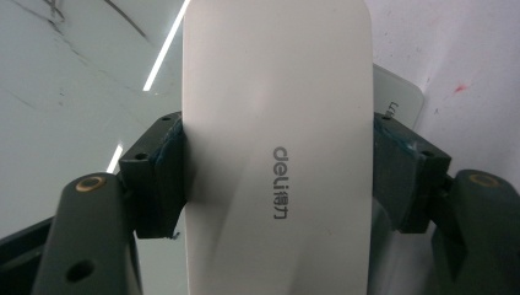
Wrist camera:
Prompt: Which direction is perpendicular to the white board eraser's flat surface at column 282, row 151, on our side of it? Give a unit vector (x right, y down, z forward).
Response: [-0.02, 0.03, -1.00]

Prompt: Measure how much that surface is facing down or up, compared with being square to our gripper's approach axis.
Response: Up by 16°

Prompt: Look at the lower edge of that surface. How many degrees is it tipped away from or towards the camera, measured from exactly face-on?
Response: Away by 3°

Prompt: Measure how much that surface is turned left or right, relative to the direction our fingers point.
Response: Left by 1°

